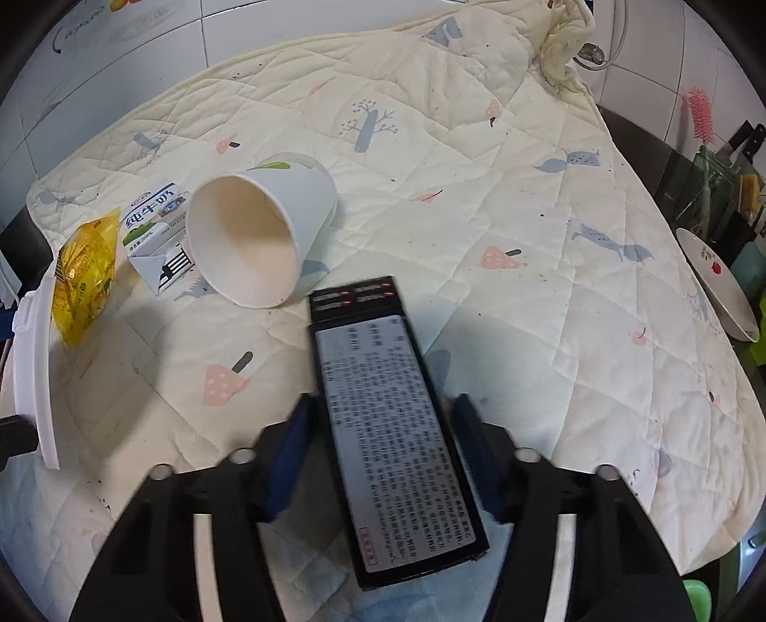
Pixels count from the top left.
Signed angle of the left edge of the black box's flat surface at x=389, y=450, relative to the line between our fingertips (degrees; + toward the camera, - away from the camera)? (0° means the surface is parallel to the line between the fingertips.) 0
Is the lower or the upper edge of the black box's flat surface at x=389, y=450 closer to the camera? the lower edge
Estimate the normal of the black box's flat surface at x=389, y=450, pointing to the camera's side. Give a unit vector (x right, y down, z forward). (0.01, -0.64, -0.77)
